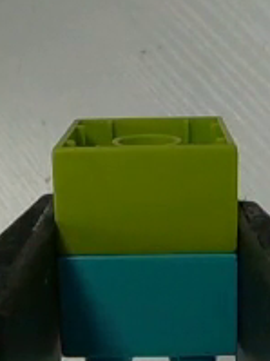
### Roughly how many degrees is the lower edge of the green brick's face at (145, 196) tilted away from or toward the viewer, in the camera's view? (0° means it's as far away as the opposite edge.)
15° away from the viewer.

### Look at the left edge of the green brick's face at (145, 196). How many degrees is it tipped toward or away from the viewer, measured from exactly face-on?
4° away from the viewer.

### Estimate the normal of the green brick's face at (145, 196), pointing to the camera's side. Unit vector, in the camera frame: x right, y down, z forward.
(-0.08, 0.24, -0.97)

